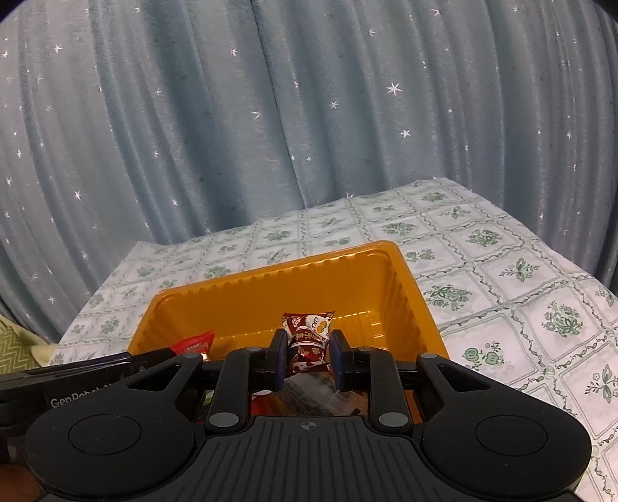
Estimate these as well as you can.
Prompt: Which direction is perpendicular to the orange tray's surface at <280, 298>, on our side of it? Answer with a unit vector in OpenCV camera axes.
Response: [-0.05, 0.33, -0.94]

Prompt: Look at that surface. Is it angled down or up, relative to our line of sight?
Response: down

